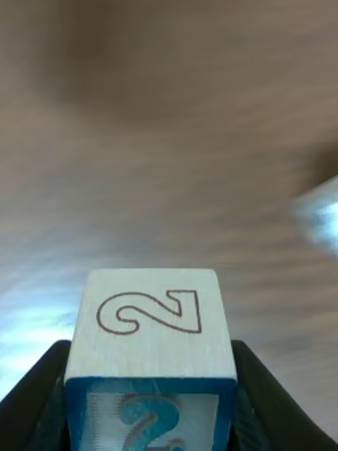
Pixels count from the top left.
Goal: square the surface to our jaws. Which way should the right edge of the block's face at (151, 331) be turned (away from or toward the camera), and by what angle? turn it 2 degrees away from the camera
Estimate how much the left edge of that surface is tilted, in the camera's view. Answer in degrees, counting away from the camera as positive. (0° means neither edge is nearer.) 2
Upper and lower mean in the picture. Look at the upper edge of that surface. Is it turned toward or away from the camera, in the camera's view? away
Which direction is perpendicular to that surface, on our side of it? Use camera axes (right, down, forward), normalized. x=0.00, y=-0.86, z=-0.51
